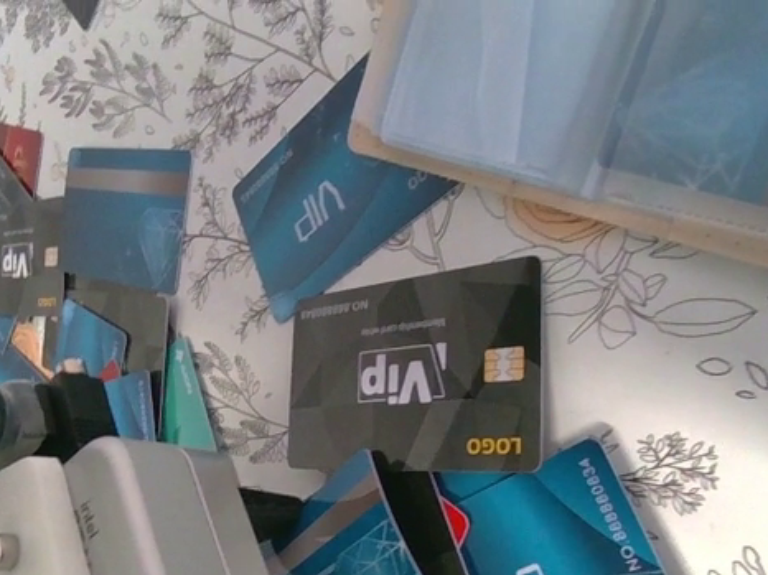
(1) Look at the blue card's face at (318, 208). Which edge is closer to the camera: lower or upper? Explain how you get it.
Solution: Normal (right, down, forward): x=-0.62, y=-0.11, z=-0.78
Result: Lower.
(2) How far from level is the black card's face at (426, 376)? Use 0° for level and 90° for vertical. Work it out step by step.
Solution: Normal (right, down, forward): x=-0.62, y=-0.22, z=-0.76
Up: x=-0.62, y=-0.12, z=-0.78
Result: 6°.
